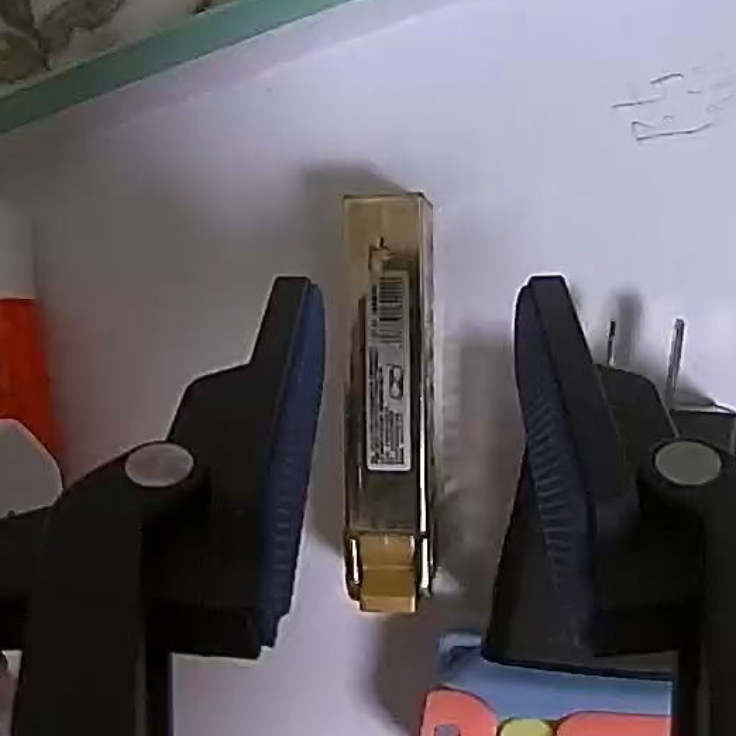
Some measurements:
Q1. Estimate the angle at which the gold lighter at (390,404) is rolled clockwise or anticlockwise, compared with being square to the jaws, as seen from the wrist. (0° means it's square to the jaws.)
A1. clockwise by 1°

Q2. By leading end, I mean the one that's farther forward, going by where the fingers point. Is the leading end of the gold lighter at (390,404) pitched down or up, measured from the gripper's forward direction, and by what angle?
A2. up by 61°

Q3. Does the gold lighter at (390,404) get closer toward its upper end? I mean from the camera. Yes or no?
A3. yes

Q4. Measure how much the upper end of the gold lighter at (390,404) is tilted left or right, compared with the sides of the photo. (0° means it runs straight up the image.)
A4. right by 1°

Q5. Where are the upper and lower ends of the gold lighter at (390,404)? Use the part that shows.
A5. (394,193) and (387,612)

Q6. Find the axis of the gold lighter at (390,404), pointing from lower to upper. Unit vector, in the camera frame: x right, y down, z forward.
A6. (0.02, -1.00, -0.09)

